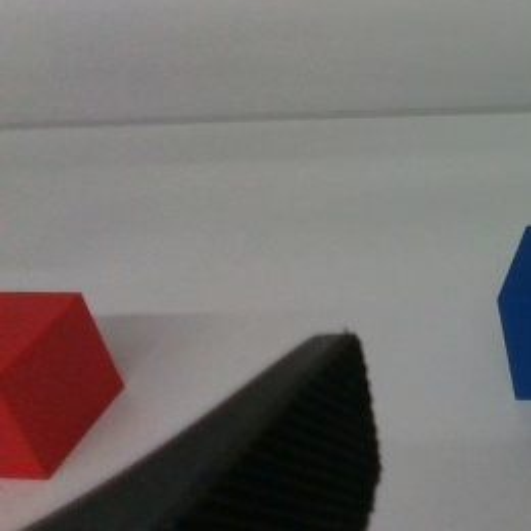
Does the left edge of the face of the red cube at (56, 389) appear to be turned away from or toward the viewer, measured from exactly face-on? toward the viewer
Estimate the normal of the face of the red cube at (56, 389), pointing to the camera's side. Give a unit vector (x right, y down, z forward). [0.88, 0.02, -0.47]
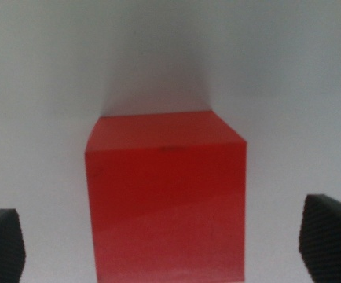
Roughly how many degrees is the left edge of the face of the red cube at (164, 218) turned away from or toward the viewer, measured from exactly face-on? toward the viewer by 6°
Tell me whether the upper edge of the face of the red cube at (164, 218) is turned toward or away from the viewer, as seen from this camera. toward the viewer
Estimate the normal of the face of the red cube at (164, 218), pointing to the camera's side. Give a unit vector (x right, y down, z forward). [0.11, 0.25, -0.96]
